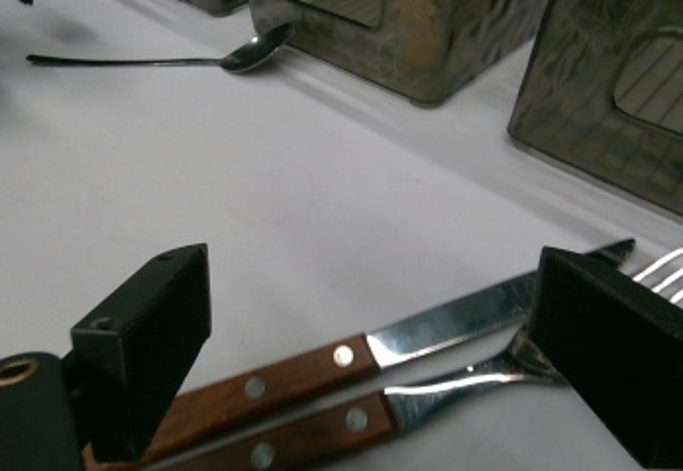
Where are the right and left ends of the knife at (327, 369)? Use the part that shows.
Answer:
(541, 285) and (86, 462)
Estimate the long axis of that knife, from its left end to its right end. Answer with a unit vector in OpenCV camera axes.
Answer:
[0.92, -0.28, 0.29]
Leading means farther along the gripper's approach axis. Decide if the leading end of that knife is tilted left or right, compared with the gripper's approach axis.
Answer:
right
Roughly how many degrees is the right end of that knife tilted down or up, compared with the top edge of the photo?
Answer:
up by 21°
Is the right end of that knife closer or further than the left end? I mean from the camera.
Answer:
further
